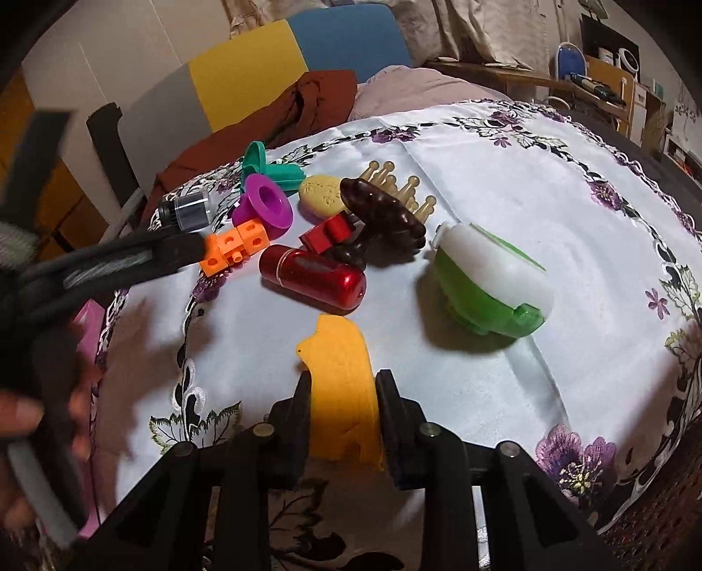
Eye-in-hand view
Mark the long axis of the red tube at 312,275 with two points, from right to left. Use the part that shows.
363,295 and 260,256
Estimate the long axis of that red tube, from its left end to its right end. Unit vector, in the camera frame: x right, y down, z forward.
(0.86, 0.33, -0.39)
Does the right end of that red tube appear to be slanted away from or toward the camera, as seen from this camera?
Toward
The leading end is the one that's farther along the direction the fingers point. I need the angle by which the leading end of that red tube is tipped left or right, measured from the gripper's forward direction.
62 degrees left
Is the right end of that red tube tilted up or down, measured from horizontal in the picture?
Down
